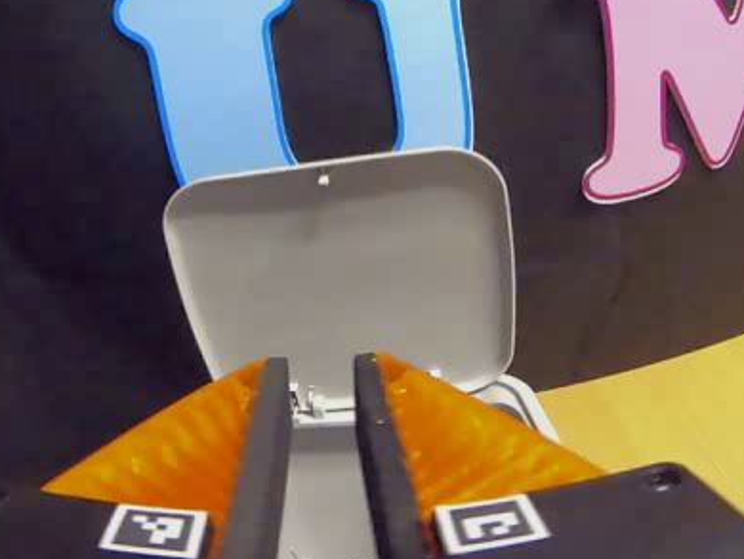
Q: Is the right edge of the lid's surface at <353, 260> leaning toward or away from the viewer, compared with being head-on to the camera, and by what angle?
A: 2° away from the viewer
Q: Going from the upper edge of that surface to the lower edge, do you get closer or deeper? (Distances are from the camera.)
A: deeper
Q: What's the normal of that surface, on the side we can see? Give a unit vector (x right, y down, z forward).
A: x=0.05, y=0.49, z=-0.87
